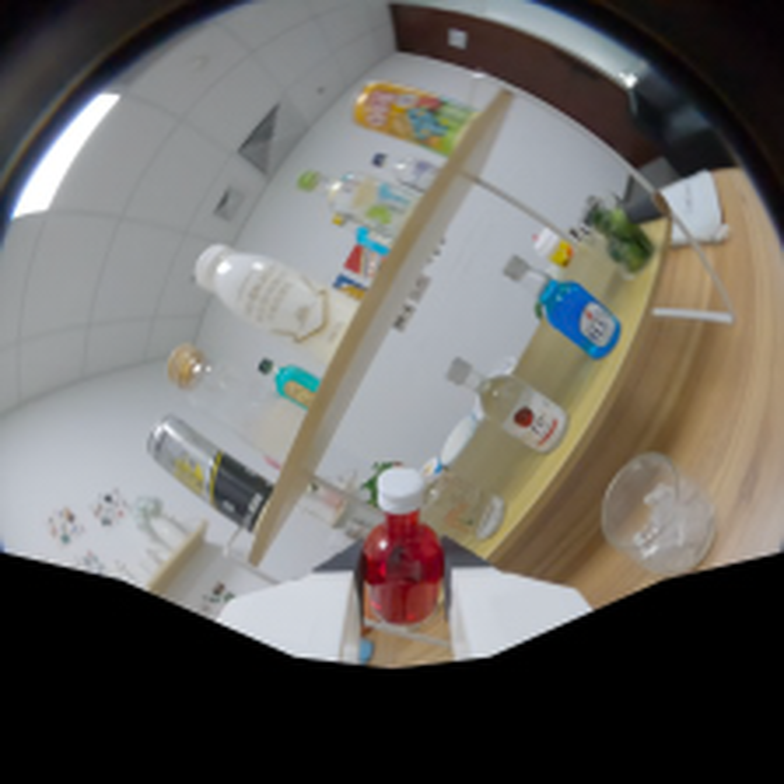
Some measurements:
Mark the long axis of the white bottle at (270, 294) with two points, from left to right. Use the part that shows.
(197, 261) and (345, 330)

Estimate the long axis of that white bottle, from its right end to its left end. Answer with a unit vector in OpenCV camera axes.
x=-0.89, y=-0.46, z=0.03

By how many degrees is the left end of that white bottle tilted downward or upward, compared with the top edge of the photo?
Upward by 25 deg.

